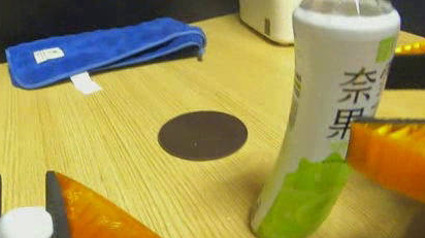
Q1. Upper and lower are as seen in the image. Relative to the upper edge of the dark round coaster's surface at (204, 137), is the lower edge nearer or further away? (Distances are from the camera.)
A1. Nearer.

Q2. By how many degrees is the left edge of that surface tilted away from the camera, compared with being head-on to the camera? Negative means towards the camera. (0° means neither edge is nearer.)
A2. 2

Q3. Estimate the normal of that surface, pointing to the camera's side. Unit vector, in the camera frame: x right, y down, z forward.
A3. [-0.02, -0.82, -0.57]

